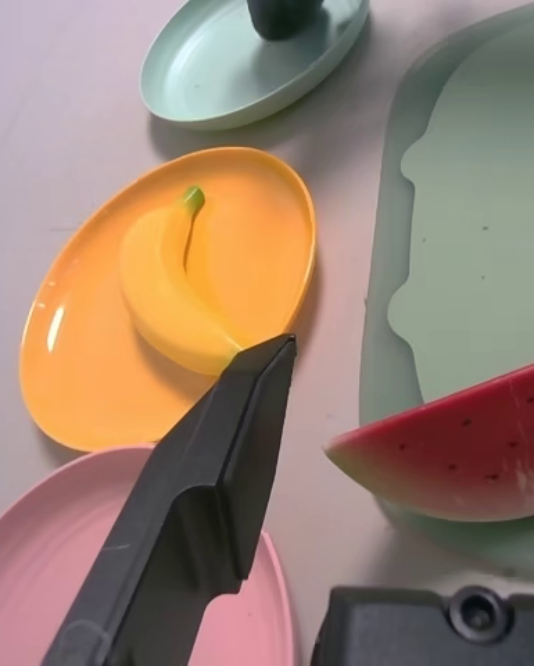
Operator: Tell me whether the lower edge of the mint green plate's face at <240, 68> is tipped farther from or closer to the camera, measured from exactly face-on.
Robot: closer to the camera
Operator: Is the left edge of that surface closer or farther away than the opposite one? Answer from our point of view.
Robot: farther away
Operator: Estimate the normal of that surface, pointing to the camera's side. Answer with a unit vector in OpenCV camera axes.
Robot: (-0.52, -0.44, -0.73)
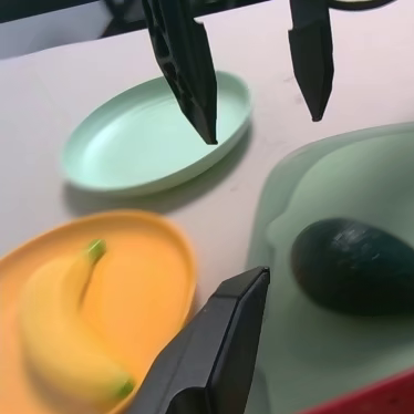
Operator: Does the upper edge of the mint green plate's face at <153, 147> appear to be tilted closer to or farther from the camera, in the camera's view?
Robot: farther from the camera
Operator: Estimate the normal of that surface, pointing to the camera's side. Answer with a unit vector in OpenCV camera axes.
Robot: (-0.40, -0.69, -0.61)
